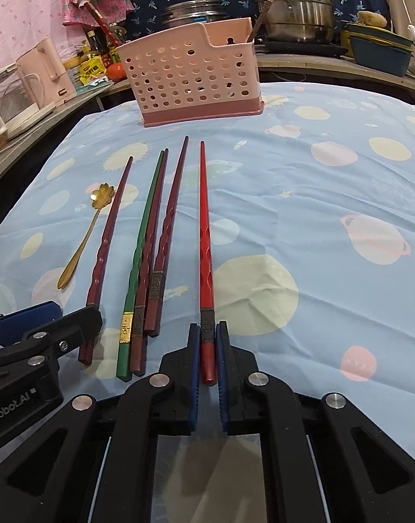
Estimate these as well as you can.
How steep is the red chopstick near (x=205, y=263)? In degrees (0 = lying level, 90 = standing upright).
2 deg

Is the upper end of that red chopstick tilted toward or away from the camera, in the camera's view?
Away

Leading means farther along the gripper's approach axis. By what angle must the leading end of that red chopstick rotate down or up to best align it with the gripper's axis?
Turn it down by 37 deg

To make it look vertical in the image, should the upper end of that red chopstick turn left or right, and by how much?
Turn it right by 2 deg

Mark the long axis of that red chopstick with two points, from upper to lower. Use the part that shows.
(x=202, y=141) and (x=210, y=386)

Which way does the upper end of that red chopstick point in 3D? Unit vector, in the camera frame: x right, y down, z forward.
x=-0.03, y=-0.77, z=0.64

